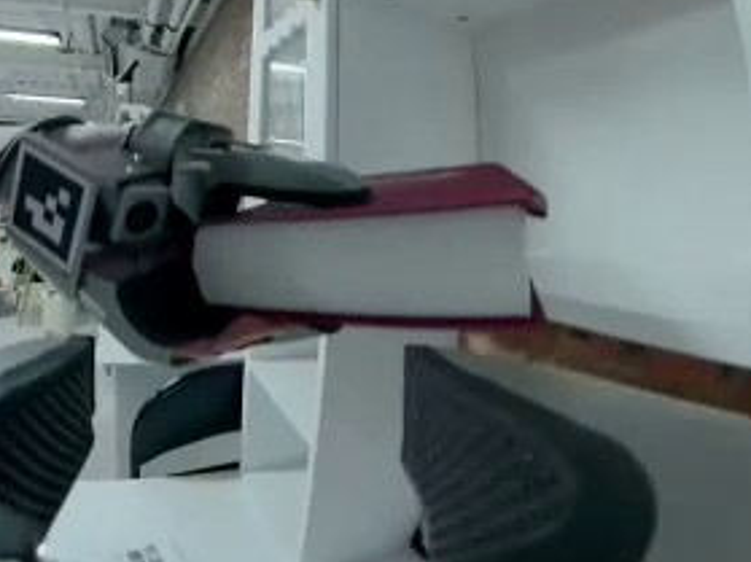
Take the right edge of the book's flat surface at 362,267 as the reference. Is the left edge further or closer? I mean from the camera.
further
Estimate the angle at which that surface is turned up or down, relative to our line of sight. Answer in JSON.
{"direction": "down", "degrees": 15}
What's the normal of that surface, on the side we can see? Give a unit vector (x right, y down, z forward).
[-0.21, 0.29, -0.93]
